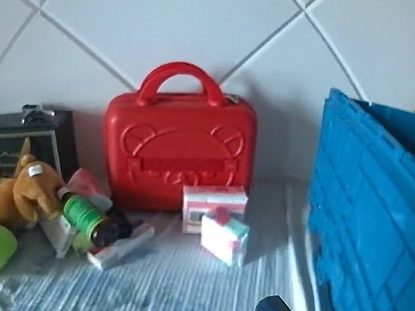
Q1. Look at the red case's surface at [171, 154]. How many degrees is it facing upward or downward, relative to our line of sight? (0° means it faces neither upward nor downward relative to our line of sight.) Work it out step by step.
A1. Normal (right, down, forward): [0.09, 0.36, -0.93]
Result: down by 21°

